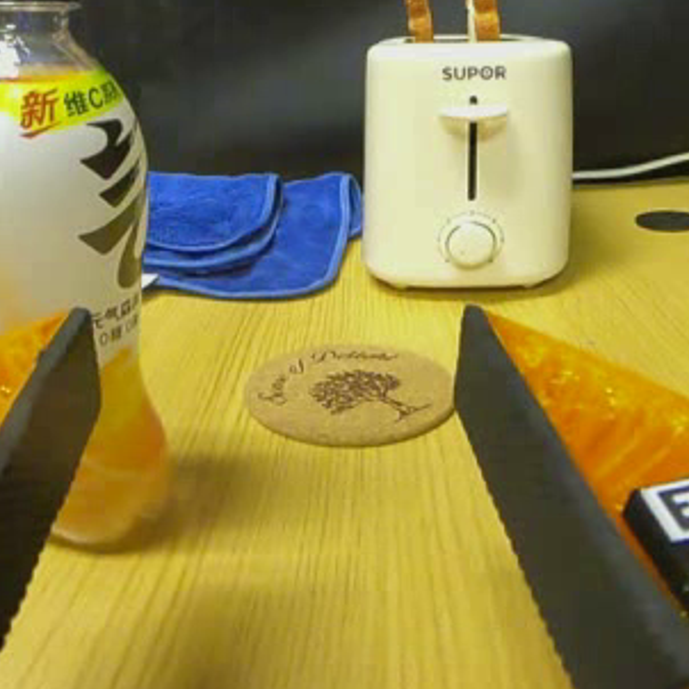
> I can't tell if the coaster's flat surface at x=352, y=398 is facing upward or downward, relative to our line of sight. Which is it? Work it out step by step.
Normal (right, down, forward): [0.00, -0.85, -0.52]
Result: Up
